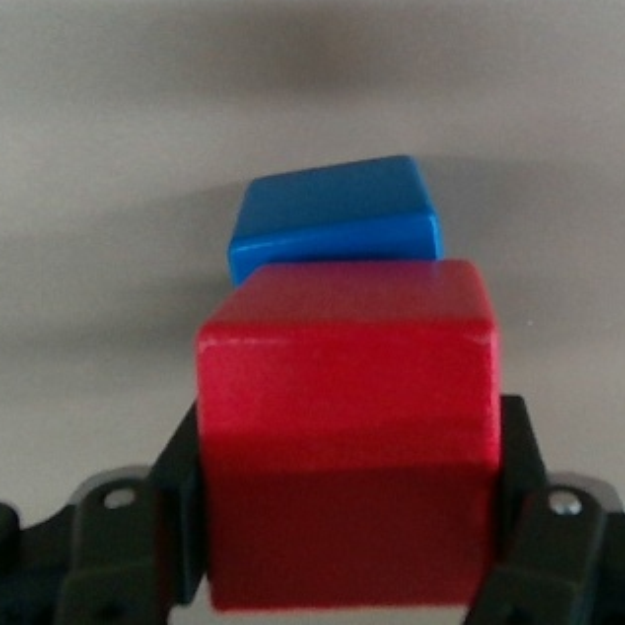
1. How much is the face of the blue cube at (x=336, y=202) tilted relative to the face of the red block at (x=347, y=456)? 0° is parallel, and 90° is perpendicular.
78°
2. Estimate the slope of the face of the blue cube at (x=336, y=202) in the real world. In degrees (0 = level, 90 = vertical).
88°
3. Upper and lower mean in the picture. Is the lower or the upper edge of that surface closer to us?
lower
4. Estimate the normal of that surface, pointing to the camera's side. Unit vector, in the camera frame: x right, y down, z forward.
[-0.17, -0.86, -0.47]
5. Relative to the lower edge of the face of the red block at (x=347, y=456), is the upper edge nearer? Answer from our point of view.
yes
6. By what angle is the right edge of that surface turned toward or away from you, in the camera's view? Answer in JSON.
{"direction": "toward", "degrees": 5}
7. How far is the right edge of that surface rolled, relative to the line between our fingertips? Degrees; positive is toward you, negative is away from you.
0
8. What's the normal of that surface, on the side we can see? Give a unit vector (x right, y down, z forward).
[-0.13, 0.30, -0.95]
